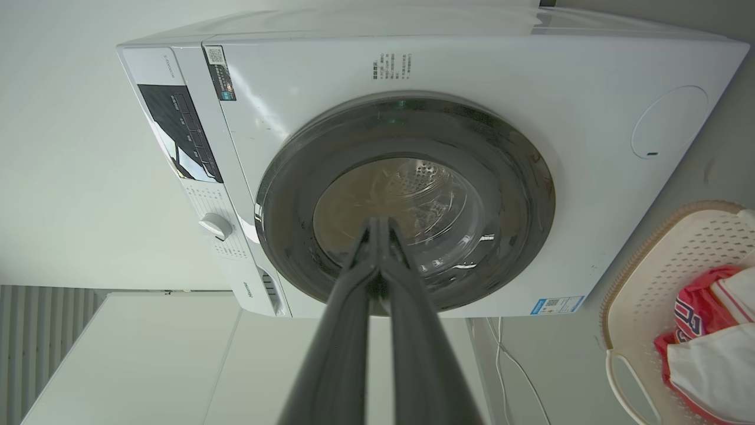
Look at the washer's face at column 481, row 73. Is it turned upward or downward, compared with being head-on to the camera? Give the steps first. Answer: Normal (right, down, forward): (0.01, 0.64, -0.77)
Result: downward
